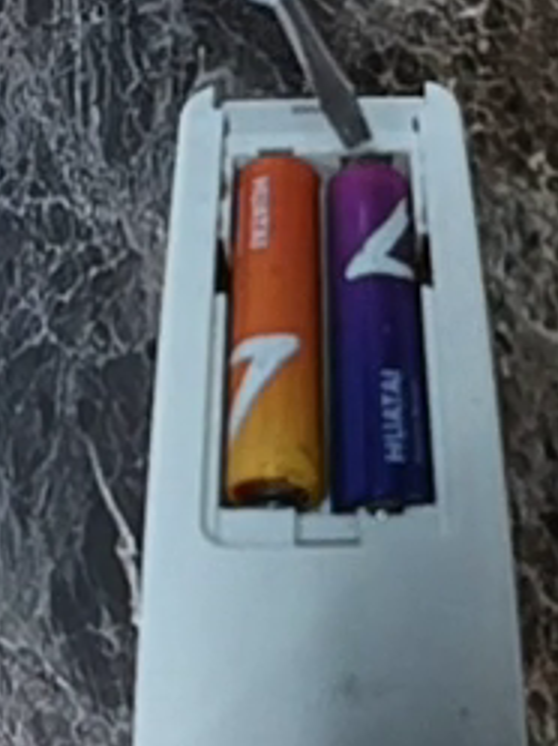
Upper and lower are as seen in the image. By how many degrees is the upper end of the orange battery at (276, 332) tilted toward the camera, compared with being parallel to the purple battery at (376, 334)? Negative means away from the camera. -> -1
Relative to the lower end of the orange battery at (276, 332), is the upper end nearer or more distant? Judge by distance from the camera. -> more distant
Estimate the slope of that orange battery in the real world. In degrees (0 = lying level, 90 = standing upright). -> 27°
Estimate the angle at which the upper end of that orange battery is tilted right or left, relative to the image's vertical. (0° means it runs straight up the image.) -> 1° right
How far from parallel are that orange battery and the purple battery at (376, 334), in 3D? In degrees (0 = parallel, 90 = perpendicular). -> 1°
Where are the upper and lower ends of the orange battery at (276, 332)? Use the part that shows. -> (281, 157) and (272, 507)
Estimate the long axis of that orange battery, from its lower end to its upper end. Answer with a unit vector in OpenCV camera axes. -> [0.02, -0.87, 0.50]
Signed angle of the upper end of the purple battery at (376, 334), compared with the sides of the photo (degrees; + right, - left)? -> -3
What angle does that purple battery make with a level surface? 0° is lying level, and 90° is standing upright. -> 26°
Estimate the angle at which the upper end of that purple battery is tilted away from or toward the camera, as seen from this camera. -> 32° away
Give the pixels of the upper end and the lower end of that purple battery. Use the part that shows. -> (365, 160) and (386, 508)
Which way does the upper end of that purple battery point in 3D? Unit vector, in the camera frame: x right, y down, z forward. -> [0.00, -0.87, 0.49]
